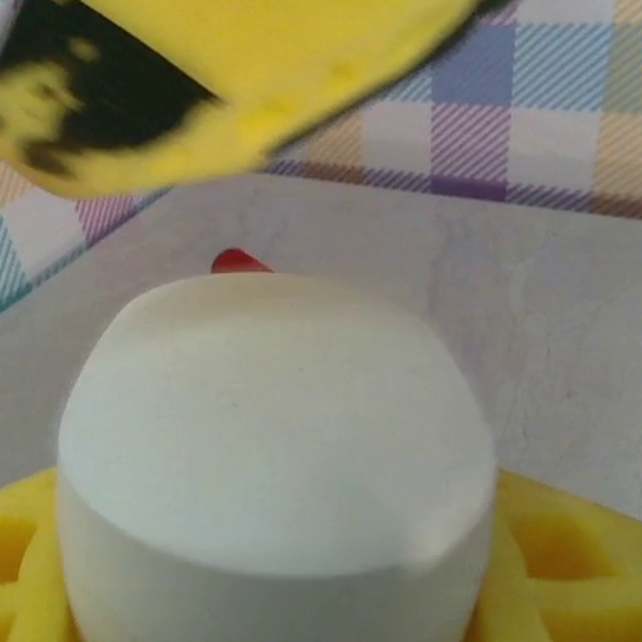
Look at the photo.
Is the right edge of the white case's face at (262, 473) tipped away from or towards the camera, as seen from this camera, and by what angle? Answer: 0°
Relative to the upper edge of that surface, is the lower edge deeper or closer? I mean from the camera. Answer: closer
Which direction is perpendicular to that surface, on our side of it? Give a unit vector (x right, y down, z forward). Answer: (0.05, -0.77, -0.64)
